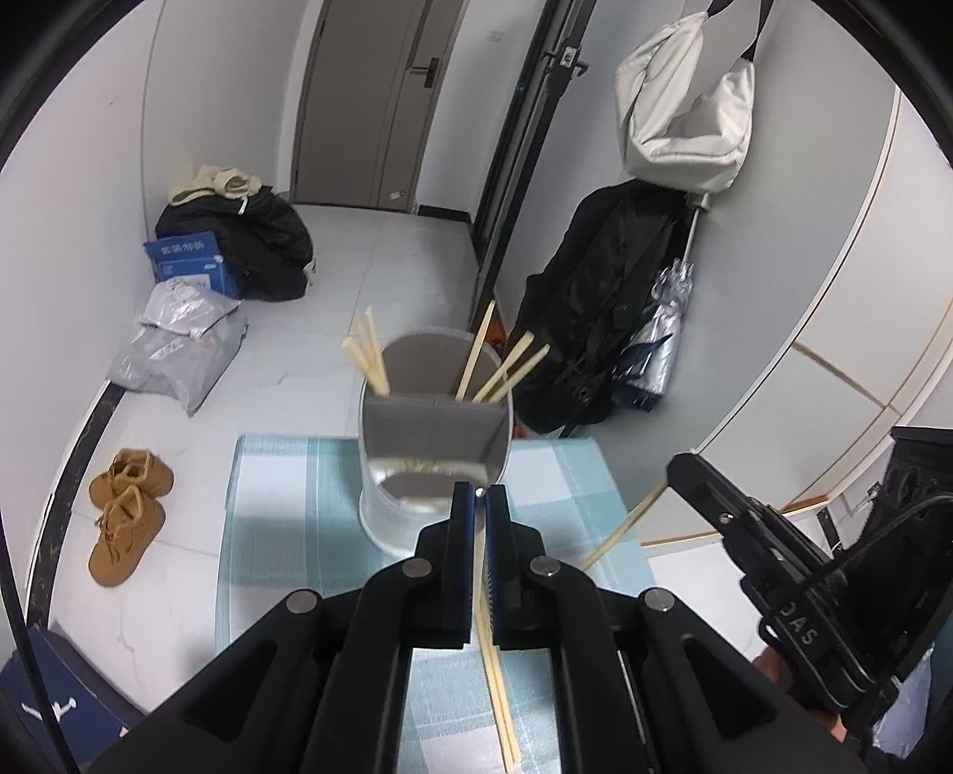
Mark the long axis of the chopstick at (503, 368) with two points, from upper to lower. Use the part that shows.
(532, 333) and (474, 402)
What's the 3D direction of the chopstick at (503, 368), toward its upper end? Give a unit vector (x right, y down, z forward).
x=0.58, y=-0.71, z=-0.40
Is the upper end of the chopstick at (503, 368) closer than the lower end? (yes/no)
Yes.
